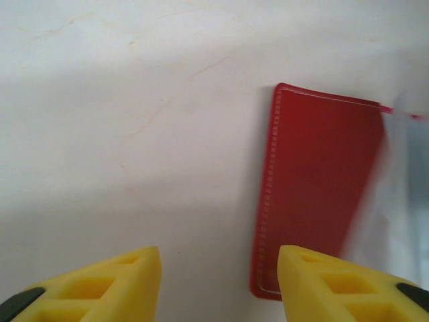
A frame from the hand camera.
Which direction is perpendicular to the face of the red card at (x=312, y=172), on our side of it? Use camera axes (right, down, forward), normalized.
(0.05, -0.29, -0.96)

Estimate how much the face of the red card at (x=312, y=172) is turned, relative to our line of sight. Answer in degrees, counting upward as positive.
16

